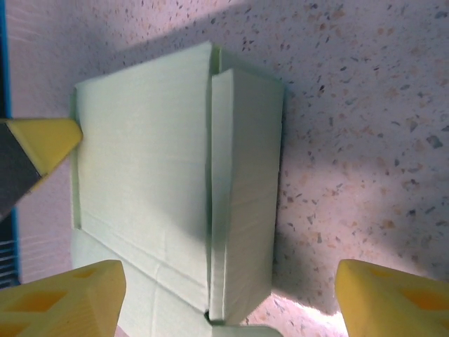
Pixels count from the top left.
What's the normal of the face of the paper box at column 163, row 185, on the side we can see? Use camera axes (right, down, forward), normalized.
[-0.70, 0.03, -0.72]
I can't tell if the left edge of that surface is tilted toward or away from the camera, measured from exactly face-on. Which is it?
away
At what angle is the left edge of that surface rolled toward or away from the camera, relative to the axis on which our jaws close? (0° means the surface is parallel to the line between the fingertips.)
43° away
